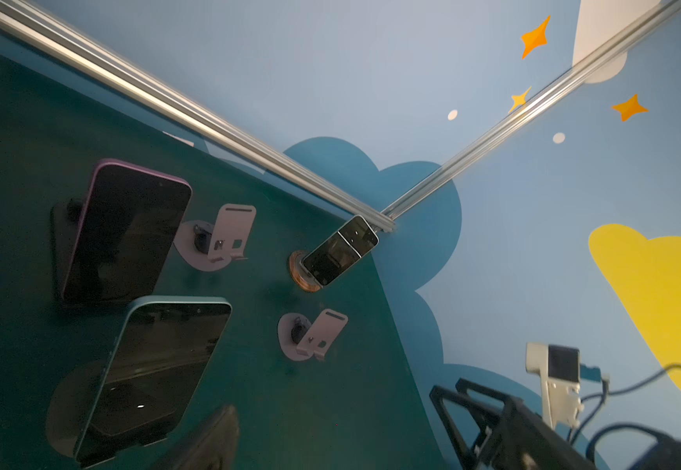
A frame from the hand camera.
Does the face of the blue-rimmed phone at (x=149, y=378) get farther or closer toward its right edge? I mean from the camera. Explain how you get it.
Normal (right, down, forward): x=0.61, y=0.47, z=-0.64
Result: Farther
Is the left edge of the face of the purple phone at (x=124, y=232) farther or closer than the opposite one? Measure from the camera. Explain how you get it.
Normal (right, down, forward): x=0.56, y=0.59, z=-0.58
Result: Closer
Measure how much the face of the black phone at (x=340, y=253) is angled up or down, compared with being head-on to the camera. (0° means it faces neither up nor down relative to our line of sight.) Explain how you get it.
Normal (right, down, forward): x=0.06, y=0.33, z=-0.94
Result: Down by 23 degrees
